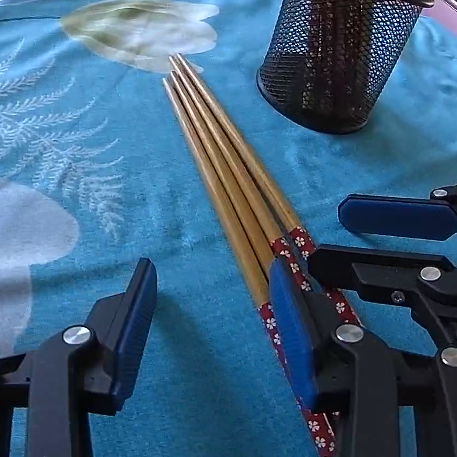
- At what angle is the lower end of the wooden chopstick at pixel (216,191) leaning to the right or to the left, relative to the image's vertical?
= To the right by 24°
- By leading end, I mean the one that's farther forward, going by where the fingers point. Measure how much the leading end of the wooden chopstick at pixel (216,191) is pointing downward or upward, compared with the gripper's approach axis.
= Upward by 35°
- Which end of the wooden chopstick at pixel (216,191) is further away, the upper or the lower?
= The upper end
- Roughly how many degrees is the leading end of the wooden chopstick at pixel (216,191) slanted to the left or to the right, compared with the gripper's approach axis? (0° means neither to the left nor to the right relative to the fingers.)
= To the left by 23°
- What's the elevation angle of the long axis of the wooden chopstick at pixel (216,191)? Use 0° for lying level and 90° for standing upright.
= 2°
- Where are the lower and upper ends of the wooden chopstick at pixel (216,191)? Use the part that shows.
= (267,303) and (165,79)
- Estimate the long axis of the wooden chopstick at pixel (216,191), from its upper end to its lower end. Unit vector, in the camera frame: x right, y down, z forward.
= [0.36, 0.81, -0.47]
